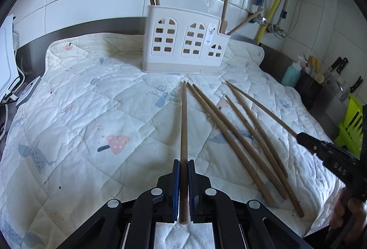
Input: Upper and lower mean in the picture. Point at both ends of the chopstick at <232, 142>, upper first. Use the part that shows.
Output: <187, 82> and <272, 205>
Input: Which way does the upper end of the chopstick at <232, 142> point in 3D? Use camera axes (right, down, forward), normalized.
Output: (-0.38, -0.70, 0.60)
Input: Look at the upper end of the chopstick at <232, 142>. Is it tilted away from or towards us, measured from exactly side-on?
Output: Away from us
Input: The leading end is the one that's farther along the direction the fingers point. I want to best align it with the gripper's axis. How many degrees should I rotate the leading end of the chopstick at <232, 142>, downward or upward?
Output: Turn it downward by 35 degrees
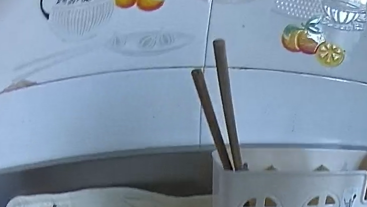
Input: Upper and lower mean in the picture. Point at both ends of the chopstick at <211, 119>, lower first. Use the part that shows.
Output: <228, 171> and <195, 68>
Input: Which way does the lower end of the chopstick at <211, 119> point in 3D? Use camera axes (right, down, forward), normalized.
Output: (0.33, 0.85, 0.41)
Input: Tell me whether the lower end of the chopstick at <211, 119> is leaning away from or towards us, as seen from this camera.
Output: Away from us
